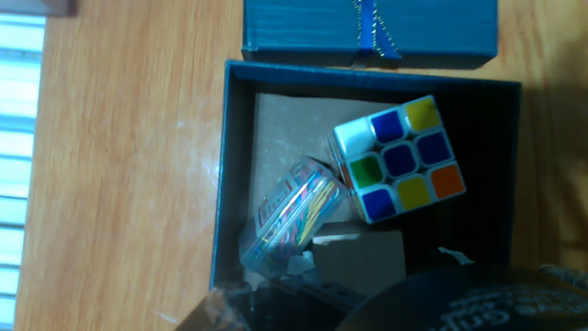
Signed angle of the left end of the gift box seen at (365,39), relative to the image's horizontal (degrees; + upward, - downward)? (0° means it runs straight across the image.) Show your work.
Ends: left (242,37); right (499,40)
Result: 1
